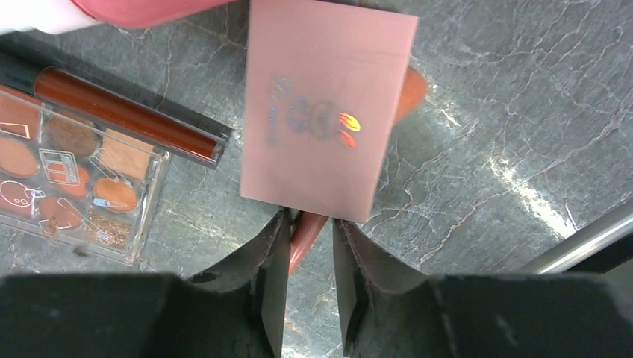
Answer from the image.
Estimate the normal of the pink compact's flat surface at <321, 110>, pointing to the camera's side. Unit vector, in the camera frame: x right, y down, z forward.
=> (-0.11, 0.41, -0.91)
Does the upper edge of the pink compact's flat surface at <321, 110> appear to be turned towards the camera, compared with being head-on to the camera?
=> Yes
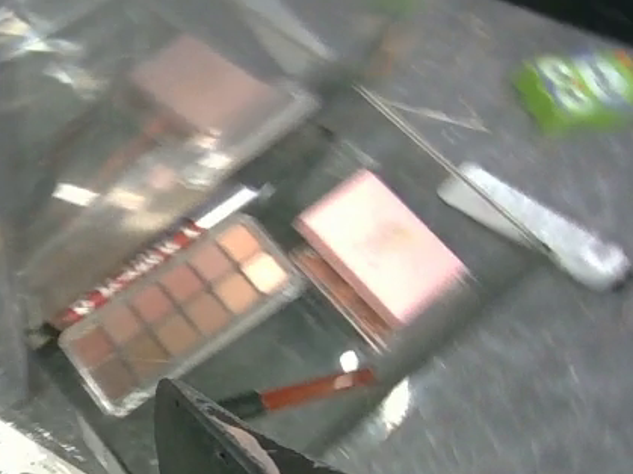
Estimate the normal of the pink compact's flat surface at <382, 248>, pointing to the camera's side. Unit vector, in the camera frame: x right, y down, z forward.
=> (0.40, -0.38, -0.83)
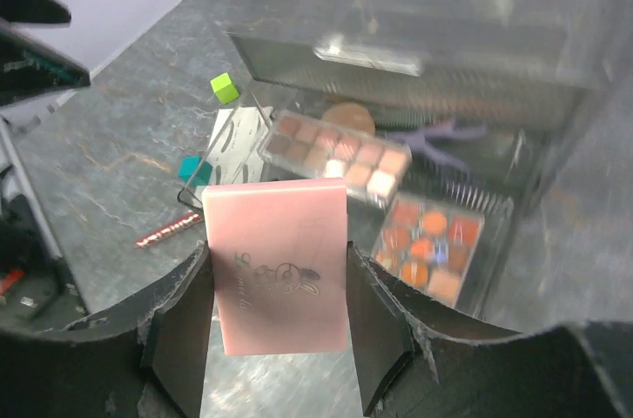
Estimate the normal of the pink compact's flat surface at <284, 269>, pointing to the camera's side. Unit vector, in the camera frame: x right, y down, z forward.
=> (0.08, 0.31, -0.95)
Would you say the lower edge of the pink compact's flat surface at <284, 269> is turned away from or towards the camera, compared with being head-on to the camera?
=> Away
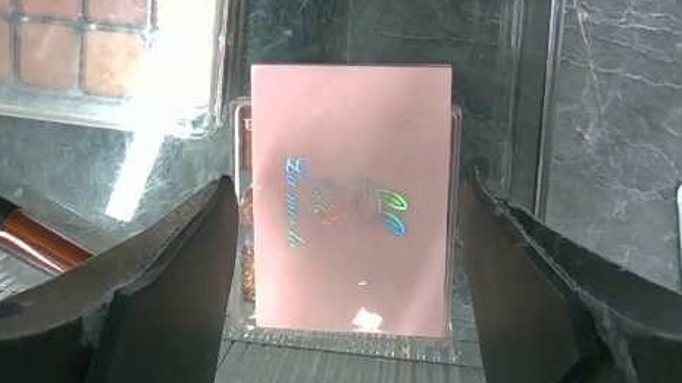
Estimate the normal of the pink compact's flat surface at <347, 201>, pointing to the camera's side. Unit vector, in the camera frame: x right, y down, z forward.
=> (-0.12, 0.27, -0.95)
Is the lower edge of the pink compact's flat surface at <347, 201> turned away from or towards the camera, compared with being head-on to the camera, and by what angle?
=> 17 deg away
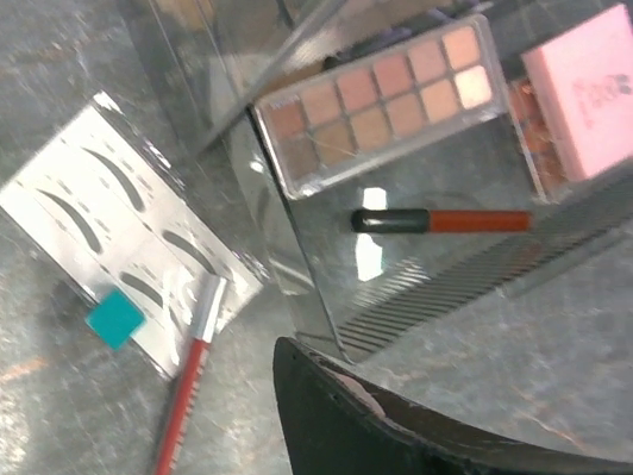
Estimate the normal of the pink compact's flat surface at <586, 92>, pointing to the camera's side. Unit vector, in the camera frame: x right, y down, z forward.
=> (0.45, 0.01, -0.89)
